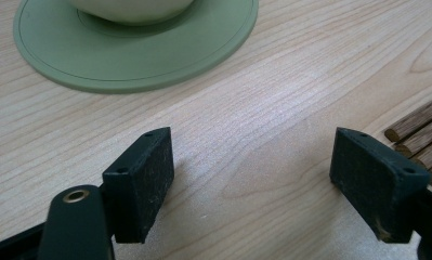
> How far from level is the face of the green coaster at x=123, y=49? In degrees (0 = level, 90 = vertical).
1 degree
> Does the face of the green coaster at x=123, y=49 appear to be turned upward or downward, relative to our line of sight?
up
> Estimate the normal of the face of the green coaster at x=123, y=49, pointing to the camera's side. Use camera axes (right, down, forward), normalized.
[-0.05, -0.48, -0.88]
